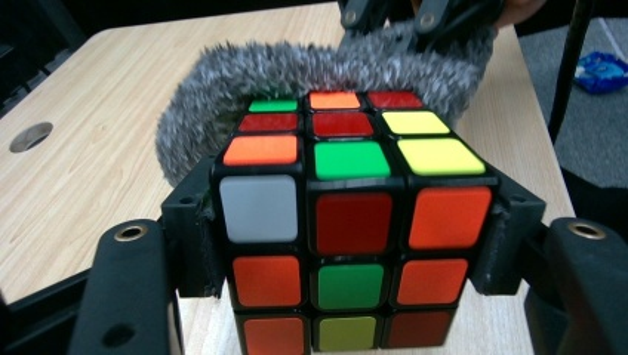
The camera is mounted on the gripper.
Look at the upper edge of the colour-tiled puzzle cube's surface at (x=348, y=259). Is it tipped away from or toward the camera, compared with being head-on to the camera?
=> toward
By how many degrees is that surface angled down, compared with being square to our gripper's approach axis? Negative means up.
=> 10
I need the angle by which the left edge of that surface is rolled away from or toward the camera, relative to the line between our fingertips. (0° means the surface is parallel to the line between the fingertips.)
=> toward by 1 degree
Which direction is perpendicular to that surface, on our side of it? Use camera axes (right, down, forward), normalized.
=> [0.02, 0.47, -0.88]
